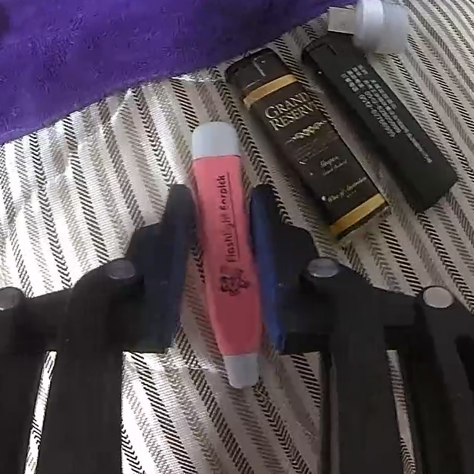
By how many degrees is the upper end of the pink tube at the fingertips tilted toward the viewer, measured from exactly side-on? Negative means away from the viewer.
-5
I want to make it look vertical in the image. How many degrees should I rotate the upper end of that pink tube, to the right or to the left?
turn it right by 7 deg
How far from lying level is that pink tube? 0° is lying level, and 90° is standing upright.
3 deg
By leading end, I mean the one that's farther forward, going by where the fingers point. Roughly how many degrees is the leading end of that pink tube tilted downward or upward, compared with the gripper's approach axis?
up by 47 deg
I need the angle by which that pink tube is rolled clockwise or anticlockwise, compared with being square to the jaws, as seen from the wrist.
anticlockwise by 8 deg
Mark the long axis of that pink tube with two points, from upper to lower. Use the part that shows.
(214, 121) and (244, 388)
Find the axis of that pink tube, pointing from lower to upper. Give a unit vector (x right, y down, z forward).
[-0.12, -0.99, 0.12]
